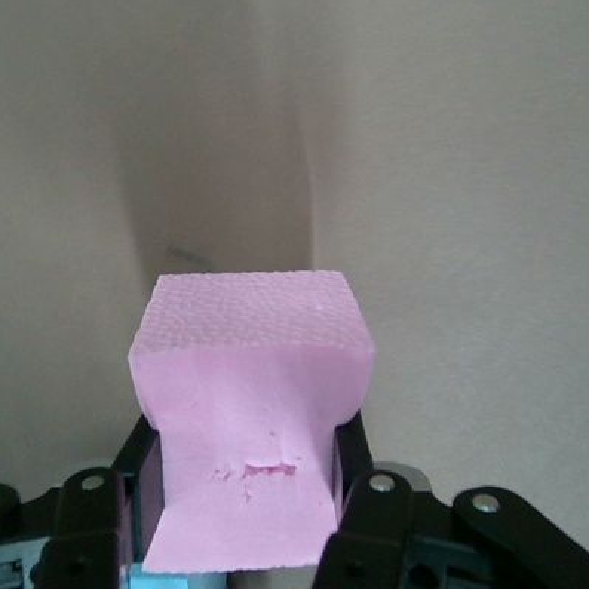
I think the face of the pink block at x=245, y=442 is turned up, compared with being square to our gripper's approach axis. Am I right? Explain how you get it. Normal (right, down, forward): [0.07, 0.34, -0.94]
Fingers: [-0.01, -0.18, 0.98]
Result: no
